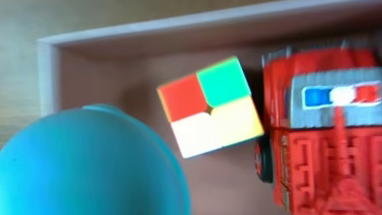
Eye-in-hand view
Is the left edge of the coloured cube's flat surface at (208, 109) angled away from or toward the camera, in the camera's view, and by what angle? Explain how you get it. Normal (right, down, forward): x=-0.08, y=0.00, z=-1.00
Result: away by 2 degrees
